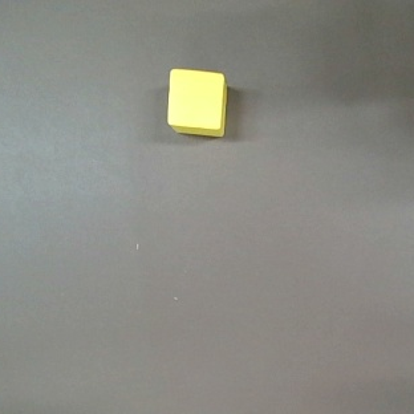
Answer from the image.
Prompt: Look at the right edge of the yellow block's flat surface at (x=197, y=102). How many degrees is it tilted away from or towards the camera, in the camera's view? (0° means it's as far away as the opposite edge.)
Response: towards by 3 deg

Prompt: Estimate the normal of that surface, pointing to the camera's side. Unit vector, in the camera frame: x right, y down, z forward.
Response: x=-0.04, y=0.05, z=-1.00

